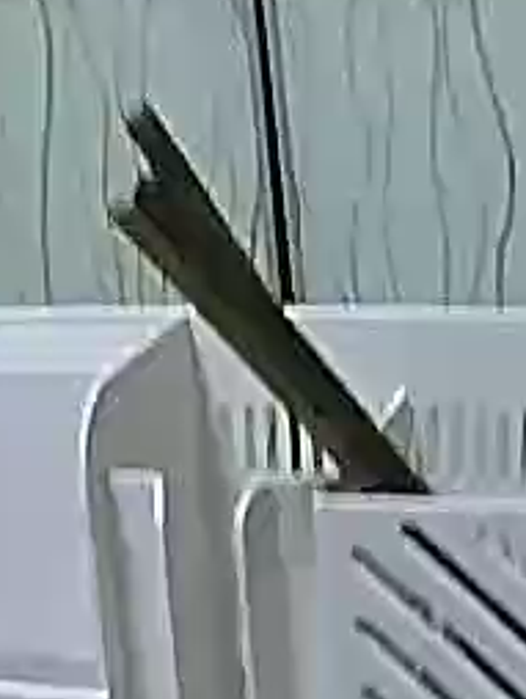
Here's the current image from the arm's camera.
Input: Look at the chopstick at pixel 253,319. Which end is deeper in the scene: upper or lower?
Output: lower
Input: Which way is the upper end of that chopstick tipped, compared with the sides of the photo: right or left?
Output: left
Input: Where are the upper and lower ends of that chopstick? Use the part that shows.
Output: 101,133 and 401,508
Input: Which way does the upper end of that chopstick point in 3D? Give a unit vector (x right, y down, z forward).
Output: [-0.56, -0.71, -0.43]
